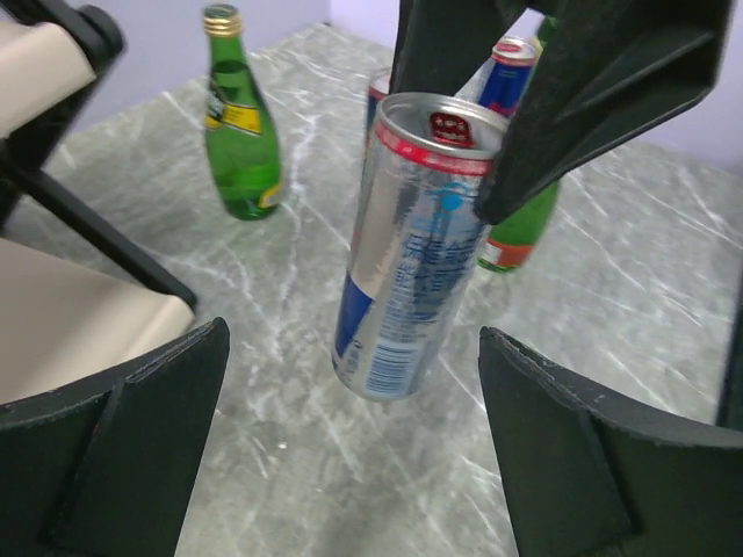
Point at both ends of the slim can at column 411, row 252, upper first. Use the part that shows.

column 449, row 97 and column 374, row 400

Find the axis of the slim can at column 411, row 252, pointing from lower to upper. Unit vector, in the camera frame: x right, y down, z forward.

[0.15, -0.79, -0.60]

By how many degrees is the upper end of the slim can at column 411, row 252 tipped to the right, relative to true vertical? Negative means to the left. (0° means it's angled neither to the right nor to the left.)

3

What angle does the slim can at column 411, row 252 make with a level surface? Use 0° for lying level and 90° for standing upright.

76°

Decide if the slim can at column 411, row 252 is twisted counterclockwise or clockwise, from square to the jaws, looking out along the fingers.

CW

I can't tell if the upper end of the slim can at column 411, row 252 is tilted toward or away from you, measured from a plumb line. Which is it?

Away

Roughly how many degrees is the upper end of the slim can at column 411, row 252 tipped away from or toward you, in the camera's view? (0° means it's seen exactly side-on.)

37° toward

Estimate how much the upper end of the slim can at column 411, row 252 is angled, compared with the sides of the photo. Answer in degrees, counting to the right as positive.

14

